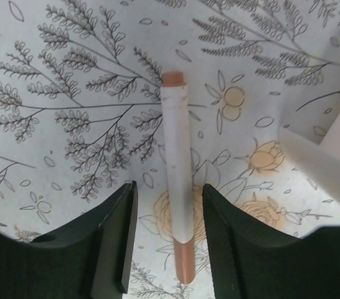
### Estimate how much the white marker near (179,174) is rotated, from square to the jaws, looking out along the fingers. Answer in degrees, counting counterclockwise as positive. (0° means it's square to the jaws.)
4

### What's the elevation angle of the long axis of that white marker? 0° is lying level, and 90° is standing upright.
5°

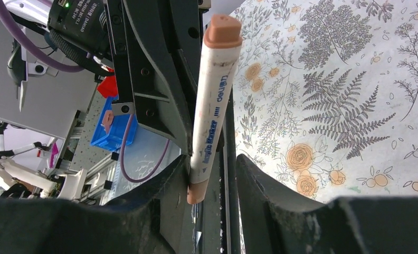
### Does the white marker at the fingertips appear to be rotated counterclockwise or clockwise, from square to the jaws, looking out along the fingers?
Clockwise

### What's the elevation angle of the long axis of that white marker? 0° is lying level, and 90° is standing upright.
36°

